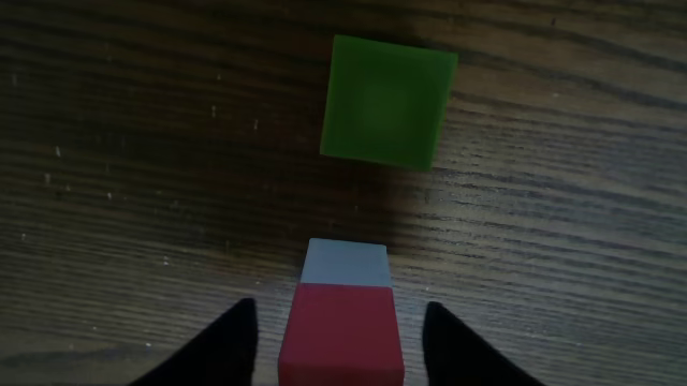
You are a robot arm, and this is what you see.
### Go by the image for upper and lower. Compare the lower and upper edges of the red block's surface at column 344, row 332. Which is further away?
Upper.

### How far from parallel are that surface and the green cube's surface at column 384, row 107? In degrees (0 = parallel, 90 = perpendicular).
88°.

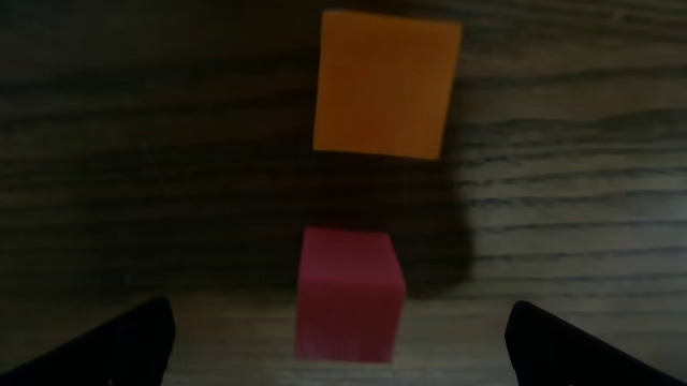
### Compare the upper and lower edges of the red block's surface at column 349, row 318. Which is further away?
Lower.

